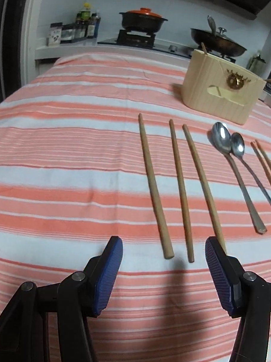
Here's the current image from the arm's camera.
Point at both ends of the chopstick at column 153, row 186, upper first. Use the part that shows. column 138, row 113 and column 169, row 258
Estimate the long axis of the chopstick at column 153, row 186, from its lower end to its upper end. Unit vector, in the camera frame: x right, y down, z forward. x=-0.10, y=-0.74, z=0.66
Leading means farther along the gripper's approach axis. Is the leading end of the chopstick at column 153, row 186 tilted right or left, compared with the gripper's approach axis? left
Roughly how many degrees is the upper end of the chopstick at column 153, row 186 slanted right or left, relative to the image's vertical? 12° left
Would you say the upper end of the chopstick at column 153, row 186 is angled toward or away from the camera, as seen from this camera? away
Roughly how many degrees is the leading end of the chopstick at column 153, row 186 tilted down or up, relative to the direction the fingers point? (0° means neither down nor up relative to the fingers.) 37° up
